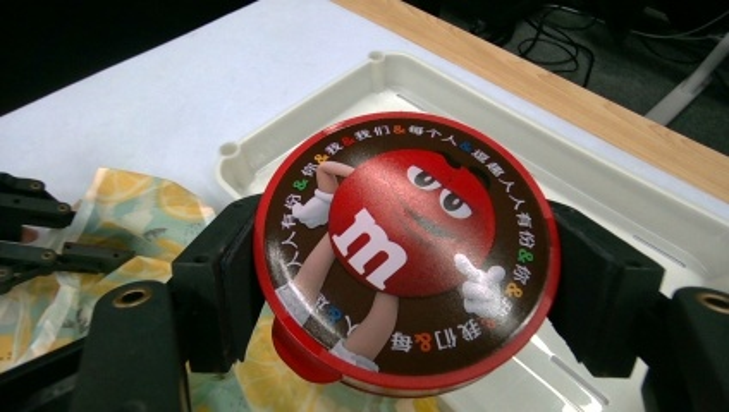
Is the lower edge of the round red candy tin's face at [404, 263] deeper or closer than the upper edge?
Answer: Closer.
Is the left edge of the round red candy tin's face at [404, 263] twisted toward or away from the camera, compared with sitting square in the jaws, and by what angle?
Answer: 0°.
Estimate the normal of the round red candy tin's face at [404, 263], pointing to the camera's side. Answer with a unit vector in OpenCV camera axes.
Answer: x=0.01, y=-0.51, z=-0.86
